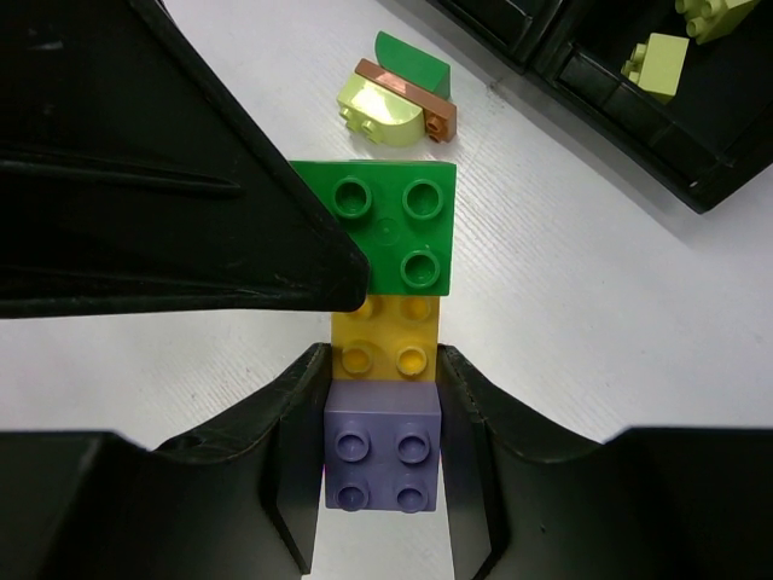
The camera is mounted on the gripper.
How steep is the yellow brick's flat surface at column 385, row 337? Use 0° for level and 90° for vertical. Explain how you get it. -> Normal (right, down, forward): [0.01, 0.23, -0.97]
Up: [-0.14, -0.12, -0.98]
Result: 22 deg.
